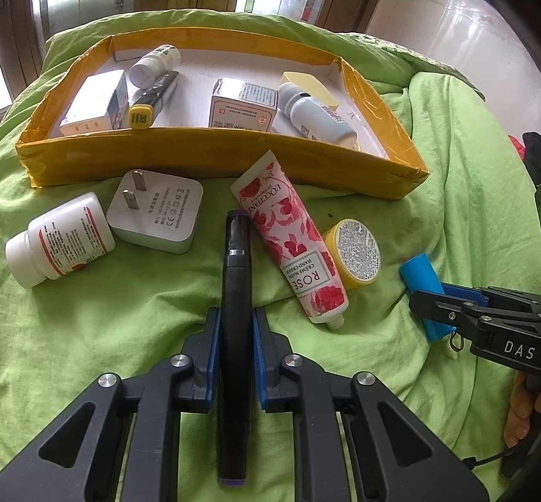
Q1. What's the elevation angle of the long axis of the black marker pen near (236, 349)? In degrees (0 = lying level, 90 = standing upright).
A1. 5°

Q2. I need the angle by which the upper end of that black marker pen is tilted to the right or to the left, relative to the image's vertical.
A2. Right by 2°

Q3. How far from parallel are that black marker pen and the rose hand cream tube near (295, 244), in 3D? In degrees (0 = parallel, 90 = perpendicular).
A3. 30°

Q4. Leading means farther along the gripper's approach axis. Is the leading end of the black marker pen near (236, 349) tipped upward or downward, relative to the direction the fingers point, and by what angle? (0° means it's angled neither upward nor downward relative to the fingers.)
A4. Up by 52°

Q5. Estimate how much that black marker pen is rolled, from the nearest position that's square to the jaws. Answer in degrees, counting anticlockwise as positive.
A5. -2

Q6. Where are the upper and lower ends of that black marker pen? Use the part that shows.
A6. (239, 209) and (231, 485)

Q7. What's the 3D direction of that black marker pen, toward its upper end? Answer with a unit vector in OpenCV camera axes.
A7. [-0.03, -0.92, 0.40]

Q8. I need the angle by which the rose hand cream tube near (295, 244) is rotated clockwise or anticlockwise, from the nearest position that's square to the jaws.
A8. Anticlockwise by 30°

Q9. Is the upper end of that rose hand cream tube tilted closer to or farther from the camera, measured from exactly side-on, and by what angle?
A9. Farther by 7°

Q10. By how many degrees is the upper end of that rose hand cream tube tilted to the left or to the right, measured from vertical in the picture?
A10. Left by 29°

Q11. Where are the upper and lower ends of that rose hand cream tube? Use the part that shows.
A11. (246, 163) and (338, 329)

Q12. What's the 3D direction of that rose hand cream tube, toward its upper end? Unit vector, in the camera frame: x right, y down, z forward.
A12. [-0.47, -0.87, 0.13]

